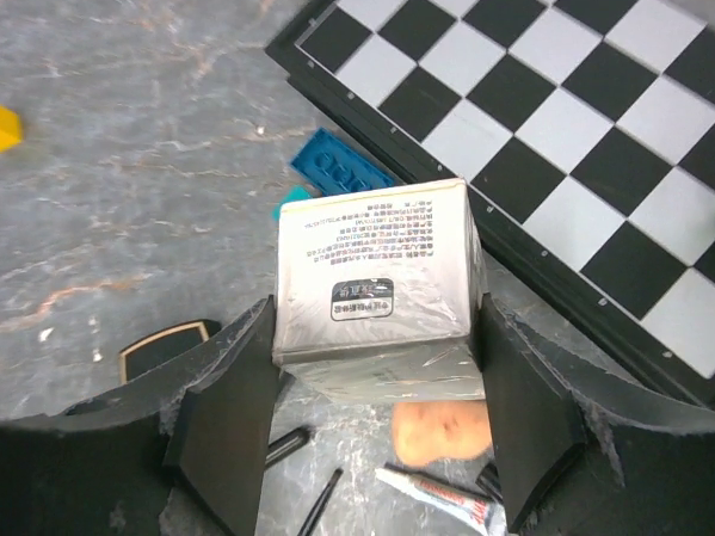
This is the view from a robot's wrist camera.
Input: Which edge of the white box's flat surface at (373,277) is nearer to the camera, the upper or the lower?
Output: Lower.
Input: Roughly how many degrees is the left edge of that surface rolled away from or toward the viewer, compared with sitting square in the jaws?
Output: 11° away.
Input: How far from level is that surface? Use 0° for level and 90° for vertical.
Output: 10°.
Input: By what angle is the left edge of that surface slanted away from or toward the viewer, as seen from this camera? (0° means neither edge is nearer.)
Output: 13° away.
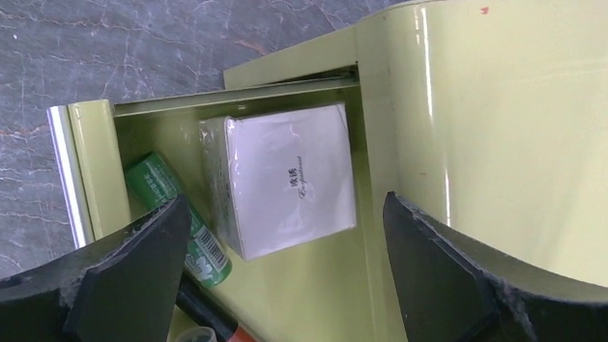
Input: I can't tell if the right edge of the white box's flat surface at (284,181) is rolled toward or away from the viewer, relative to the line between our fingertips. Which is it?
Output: Away.
